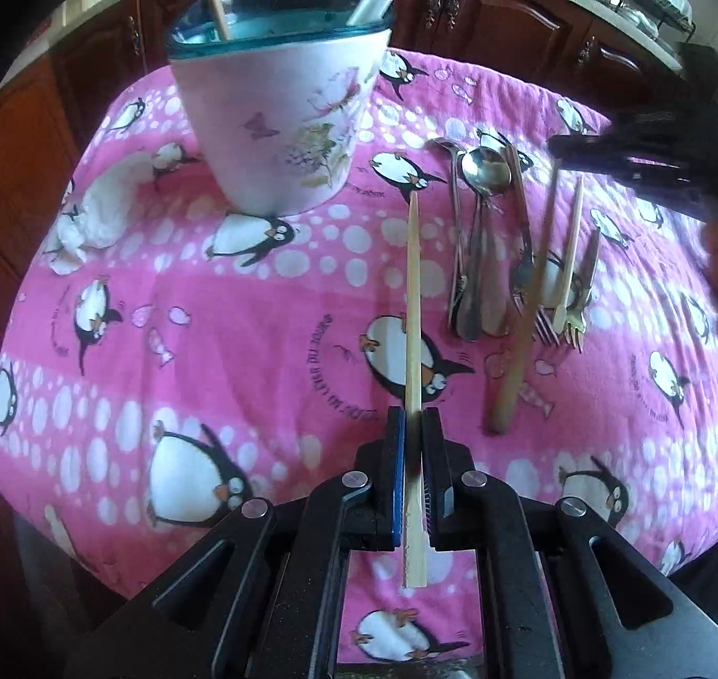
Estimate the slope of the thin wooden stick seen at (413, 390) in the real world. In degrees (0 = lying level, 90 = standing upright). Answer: 4°.
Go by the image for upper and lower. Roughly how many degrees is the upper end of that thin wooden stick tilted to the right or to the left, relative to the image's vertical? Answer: 0°.
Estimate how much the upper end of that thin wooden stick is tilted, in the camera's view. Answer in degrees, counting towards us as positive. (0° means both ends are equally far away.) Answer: -30
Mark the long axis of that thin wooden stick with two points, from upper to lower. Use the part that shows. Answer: (412, 191) and (413, 587)
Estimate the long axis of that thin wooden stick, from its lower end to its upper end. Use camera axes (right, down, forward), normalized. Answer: [0.08, -0.87, 0.48]
